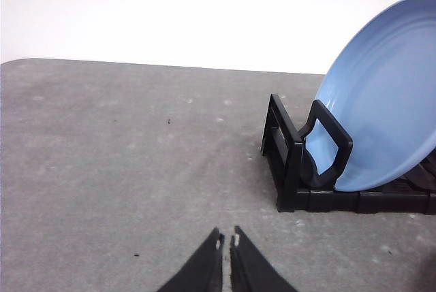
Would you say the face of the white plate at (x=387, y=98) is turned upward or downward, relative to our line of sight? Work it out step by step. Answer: Normal (right, down, forward): (-0.93, -0.31, -0.20)
Result: Upward
